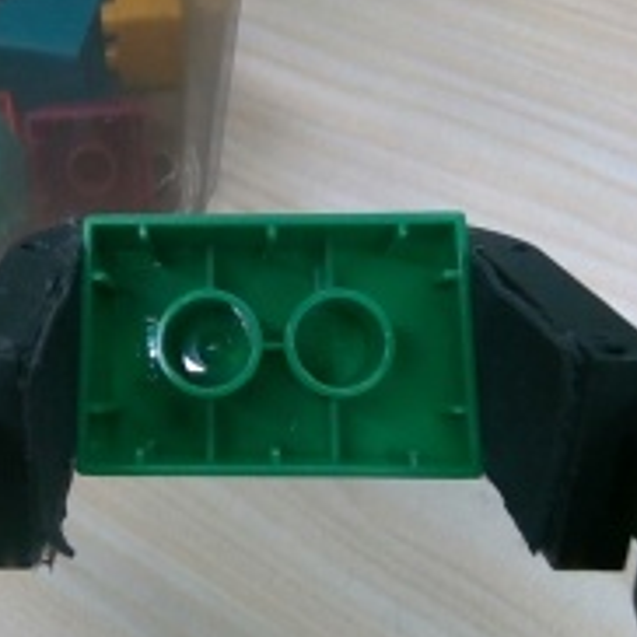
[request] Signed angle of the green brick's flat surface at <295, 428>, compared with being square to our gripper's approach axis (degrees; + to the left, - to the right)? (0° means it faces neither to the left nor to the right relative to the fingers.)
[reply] 6
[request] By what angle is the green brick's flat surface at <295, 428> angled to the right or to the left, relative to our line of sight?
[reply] 2° right.
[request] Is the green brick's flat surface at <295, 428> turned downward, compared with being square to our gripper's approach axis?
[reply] Nope.
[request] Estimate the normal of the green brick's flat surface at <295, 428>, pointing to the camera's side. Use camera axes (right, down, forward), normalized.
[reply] x=0.07, y=-0.11, z=-0.99
